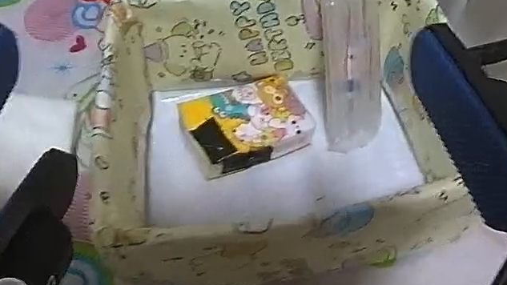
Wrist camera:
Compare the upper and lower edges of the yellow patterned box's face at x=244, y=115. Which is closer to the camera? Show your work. Normal (right, down, forward): x=0.07, y=-0.50, z=-0.86
Result: Lower
